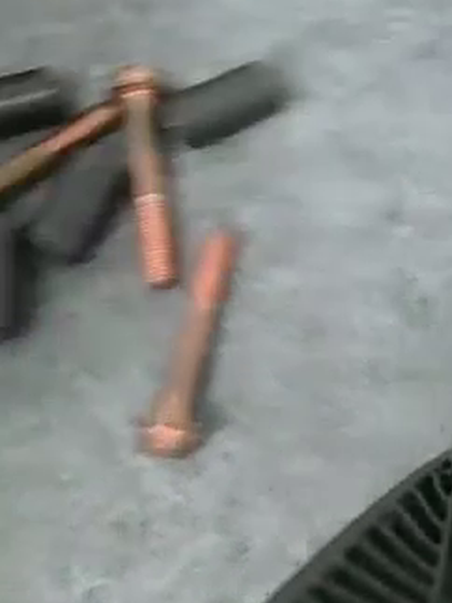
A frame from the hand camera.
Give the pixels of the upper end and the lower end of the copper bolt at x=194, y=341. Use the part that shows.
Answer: x=226, y=229 and x=161, y=457
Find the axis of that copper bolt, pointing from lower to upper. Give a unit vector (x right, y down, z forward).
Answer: (0.23, -0.91, 0.34)
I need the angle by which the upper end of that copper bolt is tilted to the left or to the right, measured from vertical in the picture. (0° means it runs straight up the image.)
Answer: To the right by 16°
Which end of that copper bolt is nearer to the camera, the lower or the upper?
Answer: The lower end
